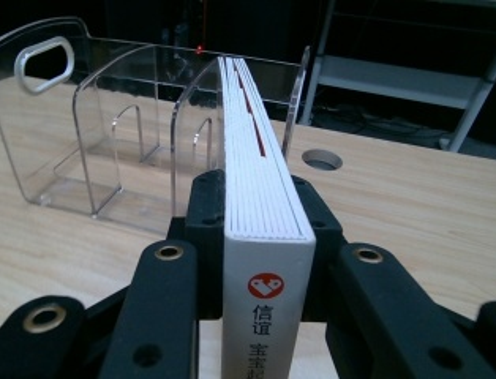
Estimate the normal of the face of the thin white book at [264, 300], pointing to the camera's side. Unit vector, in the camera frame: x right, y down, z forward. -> x=0.08, y=0.44, z=-0.89
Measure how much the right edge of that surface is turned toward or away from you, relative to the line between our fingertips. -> 0 degrees
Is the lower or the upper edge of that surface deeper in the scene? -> Lower
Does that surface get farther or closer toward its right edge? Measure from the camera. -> Farther
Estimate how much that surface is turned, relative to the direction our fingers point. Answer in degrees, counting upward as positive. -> -8
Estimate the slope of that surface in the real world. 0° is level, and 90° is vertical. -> 79 degrees
